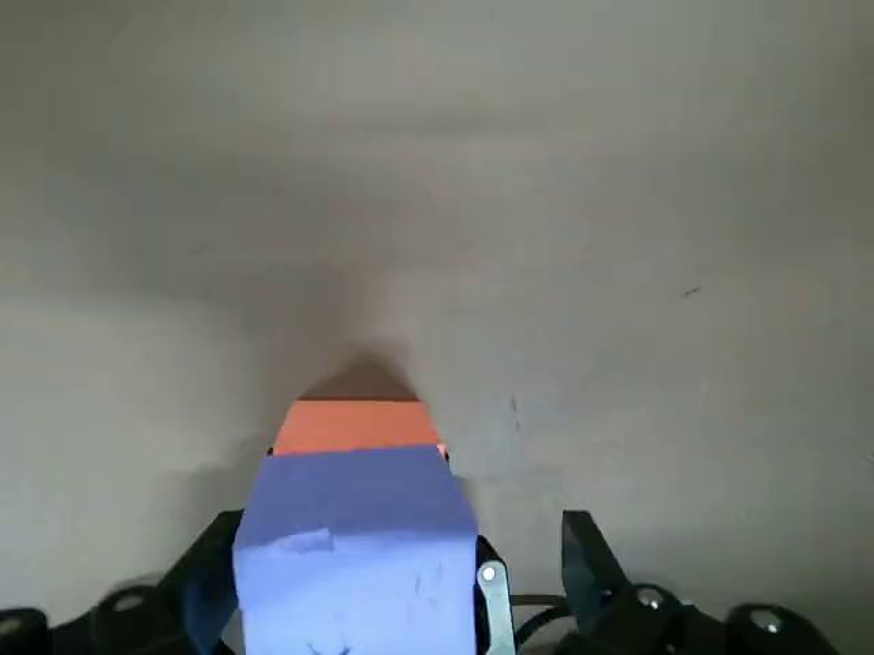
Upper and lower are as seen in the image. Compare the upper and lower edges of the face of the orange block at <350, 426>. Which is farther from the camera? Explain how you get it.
Normal (right, down, forward): [0.01, -1.00, -0.08]
Result: upper
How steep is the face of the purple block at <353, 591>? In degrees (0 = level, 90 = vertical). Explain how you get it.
Normal (right, down, forward): [0.14, 0.08, -0.99]
Up: [0.14, 0.12, -0.98]
Result: 2°
